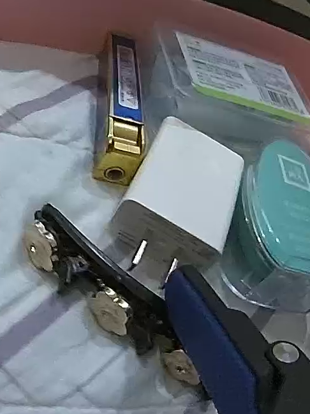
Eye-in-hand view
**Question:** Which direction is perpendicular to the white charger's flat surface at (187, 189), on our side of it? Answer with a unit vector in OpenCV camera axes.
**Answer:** (0.35, -0.50, -0.79)

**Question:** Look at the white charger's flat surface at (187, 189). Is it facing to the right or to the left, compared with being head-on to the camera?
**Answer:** to the right

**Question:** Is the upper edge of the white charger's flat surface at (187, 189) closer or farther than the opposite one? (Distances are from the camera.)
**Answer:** farther

